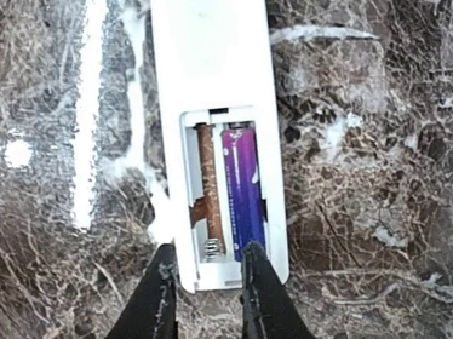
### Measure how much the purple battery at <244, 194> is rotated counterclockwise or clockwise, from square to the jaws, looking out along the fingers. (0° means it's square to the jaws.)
Counterclockwise by 5°.

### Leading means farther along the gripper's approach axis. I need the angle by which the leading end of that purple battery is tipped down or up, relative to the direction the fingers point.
Up by 61°.

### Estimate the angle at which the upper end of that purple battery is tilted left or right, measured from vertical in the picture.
Left by 4°.

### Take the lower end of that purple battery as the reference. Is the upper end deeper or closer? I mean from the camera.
Closer.

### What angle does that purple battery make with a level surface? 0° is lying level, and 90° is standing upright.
1°.

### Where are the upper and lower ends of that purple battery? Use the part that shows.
<239, 129> and <249, 260>

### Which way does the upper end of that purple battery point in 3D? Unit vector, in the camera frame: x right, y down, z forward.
(-0.08, -0.97, -0.22)

